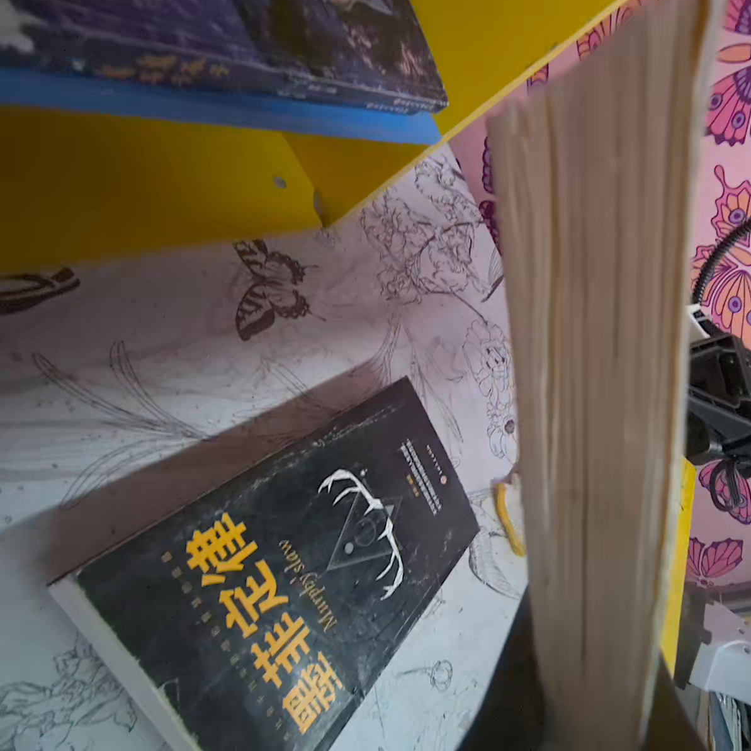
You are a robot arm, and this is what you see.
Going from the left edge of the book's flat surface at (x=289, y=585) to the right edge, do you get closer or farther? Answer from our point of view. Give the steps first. Normal (right, down, forward): (0.65, -0.27, -0.72)
Result: Farther.
